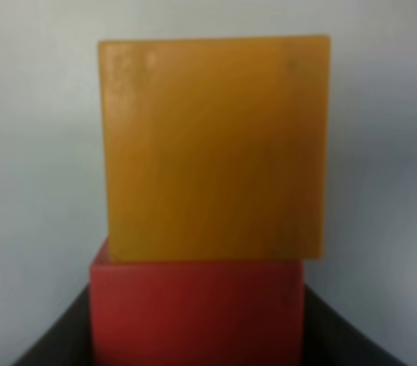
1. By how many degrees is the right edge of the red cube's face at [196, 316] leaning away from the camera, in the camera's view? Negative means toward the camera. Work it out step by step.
Normal (right, down, forward): (0.05, 0.24, -0.97)
Result: 2
